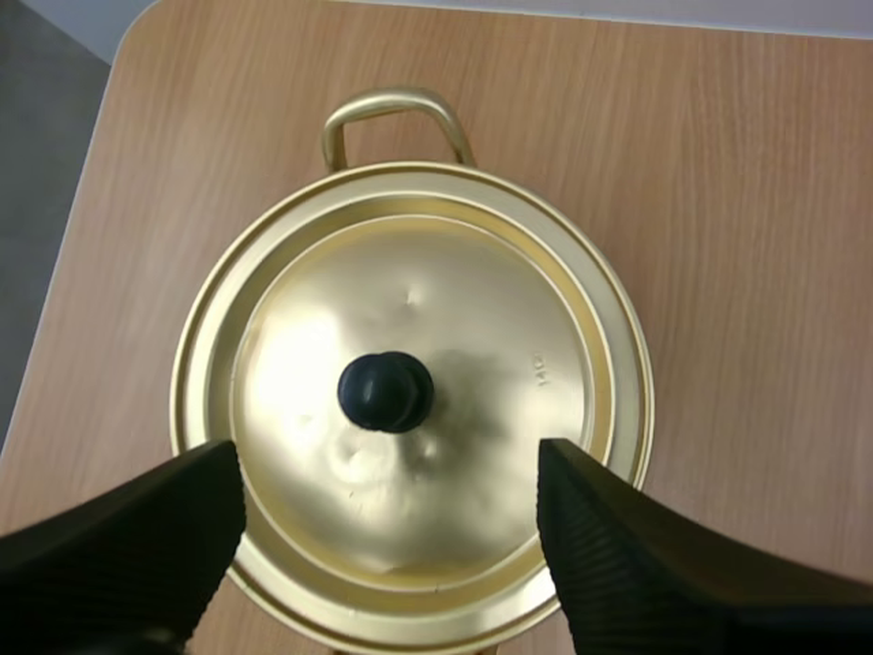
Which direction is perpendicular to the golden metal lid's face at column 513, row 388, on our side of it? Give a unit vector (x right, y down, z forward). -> [-0.15, -0.15, -0.98]
